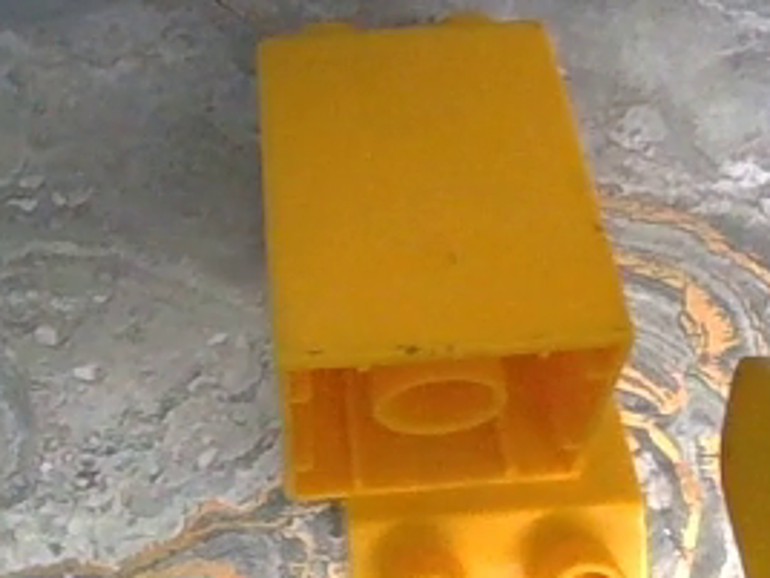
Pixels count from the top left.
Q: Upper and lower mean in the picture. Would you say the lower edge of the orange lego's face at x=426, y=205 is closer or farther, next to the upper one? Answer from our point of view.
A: Closer
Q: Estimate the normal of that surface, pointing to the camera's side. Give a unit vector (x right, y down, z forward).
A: x=0.01, y=-0.40, z=-0.92
